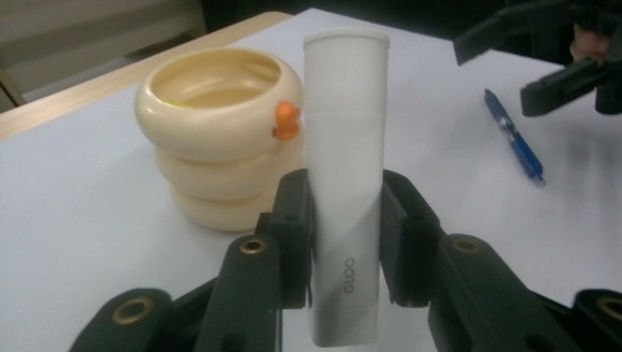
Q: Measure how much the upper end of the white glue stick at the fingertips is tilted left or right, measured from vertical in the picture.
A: 0°
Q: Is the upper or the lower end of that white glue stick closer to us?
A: the upper end
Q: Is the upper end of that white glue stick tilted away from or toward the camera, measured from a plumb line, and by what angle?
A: 36° away from the camera
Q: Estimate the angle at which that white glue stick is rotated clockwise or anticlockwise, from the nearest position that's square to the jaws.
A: 1° anticlockwise
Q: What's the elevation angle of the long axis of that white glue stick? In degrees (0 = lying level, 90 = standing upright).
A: 53°
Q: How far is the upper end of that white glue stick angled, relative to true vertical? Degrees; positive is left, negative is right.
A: 10
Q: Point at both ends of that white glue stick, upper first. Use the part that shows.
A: (345, 29) and (348, 347)
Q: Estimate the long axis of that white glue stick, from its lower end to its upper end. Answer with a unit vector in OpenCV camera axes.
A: x=-0.02, y=-0.99, z=-0.14
